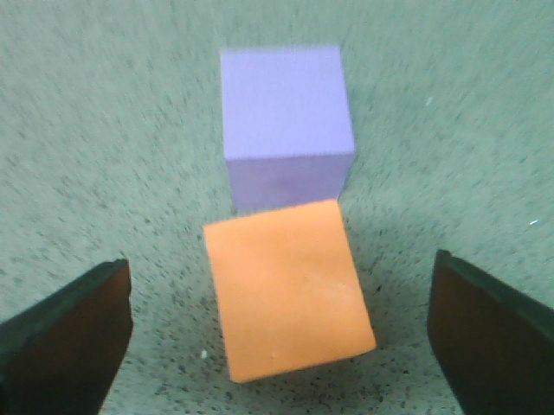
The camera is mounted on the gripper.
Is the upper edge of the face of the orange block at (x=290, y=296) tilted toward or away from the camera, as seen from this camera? away
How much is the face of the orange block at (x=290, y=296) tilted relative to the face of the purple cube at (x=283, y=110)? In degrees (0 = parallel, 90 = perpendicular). 2°
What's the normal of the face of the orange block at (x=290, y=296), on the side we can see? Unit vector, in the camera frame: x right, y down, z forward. (0.00, -0.39, -0.92)
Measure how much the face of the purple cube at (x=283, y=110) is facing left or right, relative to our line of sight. 1° right
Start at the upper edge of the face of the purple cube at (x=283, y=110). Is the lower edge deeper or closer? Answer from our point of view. closer
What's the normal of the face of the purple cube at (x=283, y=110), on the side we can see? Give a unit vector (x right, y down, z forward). (0.00, -0.36, -0.93)
